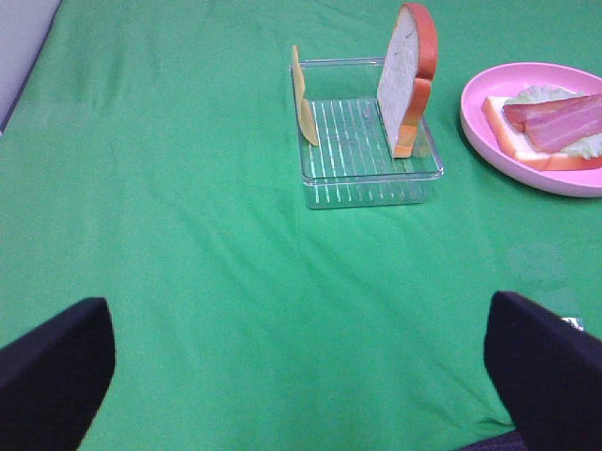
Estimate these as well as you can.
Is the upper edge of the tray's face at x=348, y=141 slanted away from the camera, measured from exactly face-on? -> Yes
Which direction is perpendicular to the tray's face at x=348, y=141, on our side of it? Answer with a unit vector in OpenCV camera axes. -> [0.02, -0.60, -0.80]
